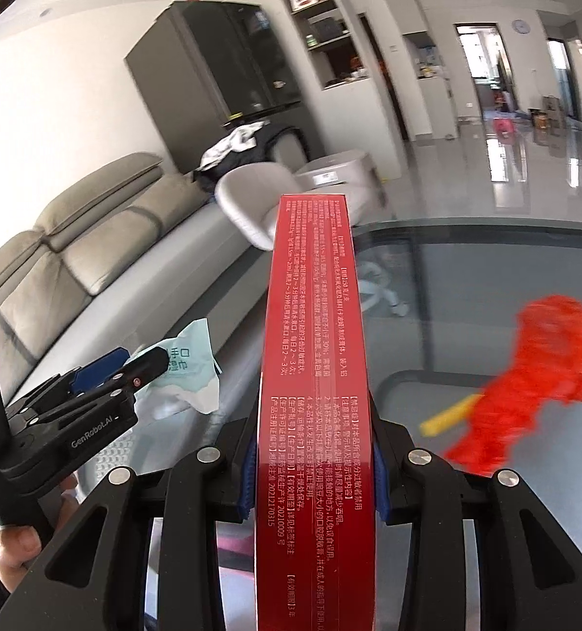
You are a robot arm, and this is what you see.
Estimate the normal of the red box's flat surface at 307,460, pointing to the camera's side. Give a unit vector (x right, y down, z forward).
x=-0.07, y=-0.56, z=-0.83
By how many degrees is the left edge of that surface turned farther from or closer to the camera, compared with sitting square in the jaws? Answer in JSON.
{"direction": "farther", "degrees": 1}
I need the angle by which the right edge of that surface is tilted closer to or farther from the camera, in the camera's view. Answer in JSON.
{"direction": "closer", "degrees": 1}
